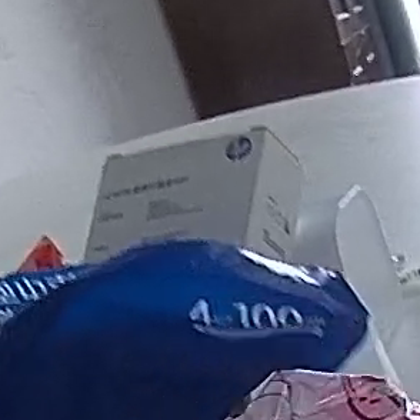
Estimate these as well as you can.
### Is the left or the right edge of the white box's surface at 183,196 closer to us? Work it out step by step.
Normal (right, down, forward): (-0.54, -0.48, -0.69)
Result: the right edge

